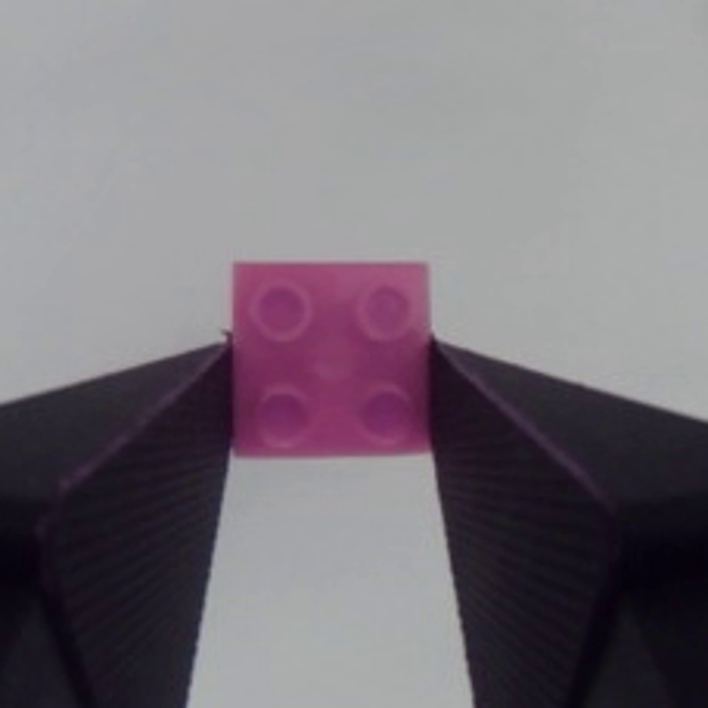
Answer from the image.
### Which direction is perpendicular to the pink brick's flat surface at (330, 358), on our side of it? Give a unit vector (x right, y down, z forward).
x=0.05, y=0.14, z=-0.99

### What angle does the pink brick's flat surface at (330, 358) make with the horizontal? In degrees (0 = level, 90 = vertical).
11°

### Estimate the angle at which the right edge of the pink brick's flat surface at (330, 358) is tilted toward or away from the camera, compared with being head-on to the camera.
away by 1°

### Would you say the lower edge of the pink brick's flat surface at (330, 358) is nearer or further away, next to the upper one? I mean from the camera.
further away

